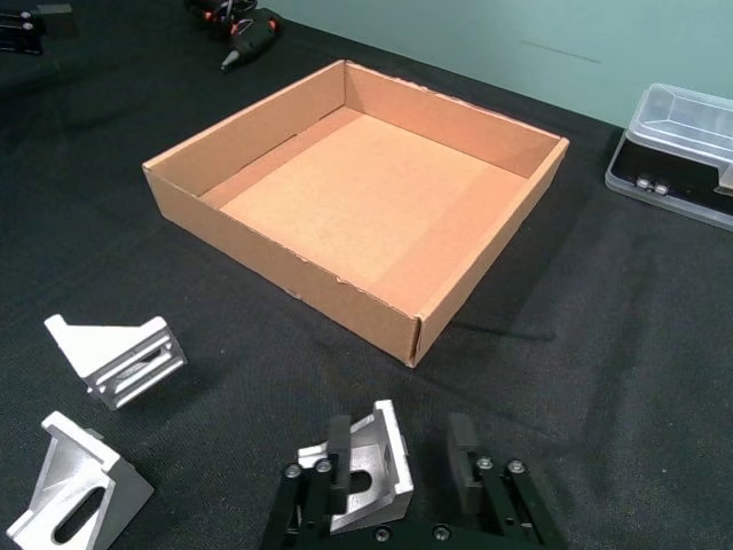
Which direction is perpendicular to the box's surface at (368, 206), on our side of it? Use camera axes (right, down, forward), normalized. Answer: (0.05, -0.67, -0.74)
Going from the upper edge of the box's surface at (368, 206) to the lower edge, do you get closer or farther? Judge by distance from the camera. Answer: Closer
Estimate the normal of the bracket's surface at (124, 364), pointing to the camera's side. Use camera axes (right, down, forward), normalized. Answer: (0.71, 0.55, -0.44)
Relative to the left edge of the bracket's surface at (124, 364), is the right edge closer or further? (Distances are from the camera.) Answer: Further
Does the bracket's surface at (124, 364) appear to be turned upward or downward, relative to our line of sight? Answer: Down
